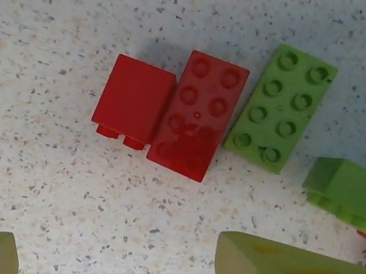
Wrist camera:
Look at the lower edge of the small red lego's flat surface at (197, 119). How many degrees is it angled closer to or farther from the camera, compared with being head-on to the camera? 4 deg closer to the camera
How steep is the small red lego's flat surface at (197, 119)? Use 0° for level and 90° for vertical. 1 deg
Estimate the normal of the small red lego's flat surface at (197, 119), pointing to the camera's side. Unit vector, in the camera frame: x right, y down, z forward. x=-0.01, y=-0.02, z=-1.00
